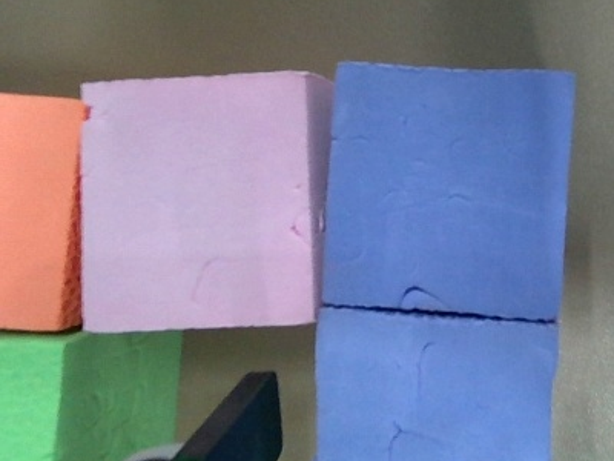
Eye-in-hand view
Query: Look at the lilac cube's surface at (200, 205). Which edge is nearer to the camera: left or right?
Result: Right.
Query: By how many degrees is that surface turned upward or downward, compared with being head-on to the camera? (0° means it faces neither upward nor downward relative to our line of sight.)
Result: 1 deg down.
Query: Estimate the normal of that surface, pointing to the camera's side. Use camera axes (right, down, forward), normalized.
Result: [-0.35, 0.06, -0.93]
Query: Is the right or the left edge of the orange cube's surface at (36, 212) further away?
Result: Left.
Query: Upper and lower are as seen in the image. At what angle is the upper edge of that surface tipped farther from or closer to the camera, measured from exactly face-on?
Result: 4 deg closer.
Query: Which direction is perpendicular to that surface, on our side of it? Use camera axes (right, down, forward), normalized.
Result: [-0.30, 0.09, -0.95]
